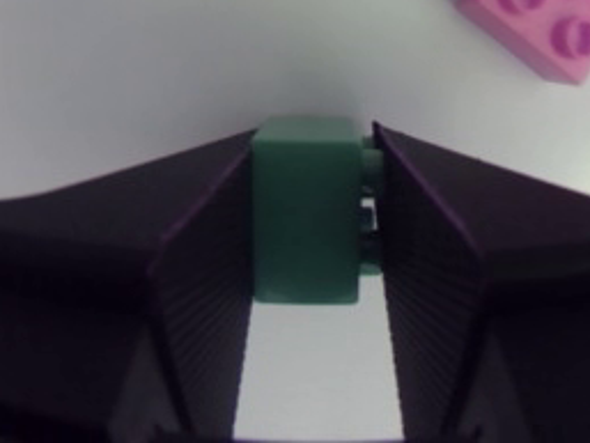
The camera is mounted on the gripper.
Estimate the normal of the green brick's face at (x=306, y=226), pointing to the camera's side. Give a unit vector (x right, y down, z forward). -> x=-0.07, y=0.40, z=-0.91
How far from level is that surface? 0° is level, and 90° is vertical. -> 5 degrees
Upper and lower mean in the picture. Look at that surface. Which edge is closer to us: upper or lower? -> upper
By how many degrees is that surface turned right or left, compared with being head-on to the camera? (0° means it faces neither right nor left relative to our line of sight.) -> 3 degrees left
